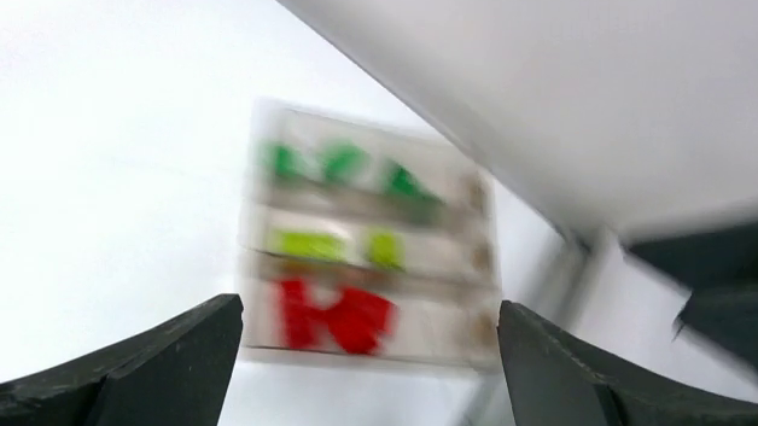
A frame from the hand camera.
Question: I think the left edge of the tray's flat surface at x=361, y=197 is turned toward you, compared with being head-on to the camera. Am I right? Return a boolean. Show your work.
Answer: Normal (right, down, forward): [0.32, -0.47, -0.82]
Result: True

